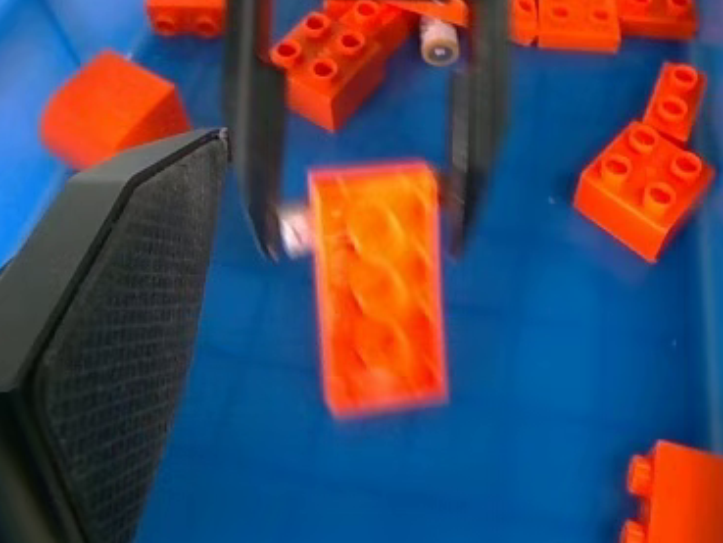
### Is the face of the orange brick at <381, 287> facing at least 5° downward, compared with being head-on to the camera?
Yes

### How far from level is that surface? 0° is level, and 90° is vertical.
41°

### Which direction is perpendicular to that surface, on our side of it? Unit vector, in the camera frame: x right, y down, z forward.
x=-0.01, y=0.21, z=-0.98

